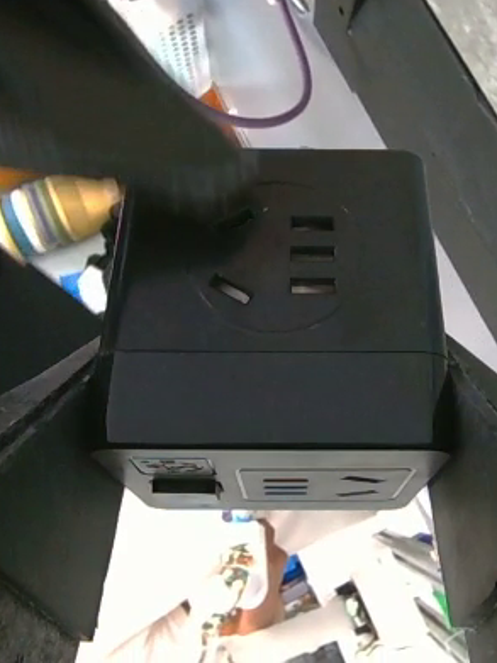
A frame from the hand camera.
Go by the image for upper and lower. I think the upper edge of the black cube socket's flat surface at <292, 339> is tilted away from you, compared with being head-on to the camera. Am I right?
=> Yep
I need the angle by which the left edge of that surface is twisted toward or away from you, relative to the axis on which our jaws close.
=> Toward me by 2°
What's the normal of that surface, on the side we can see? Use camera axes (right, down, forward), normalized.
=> x=-0.04, y=-0.37, z=-0.93
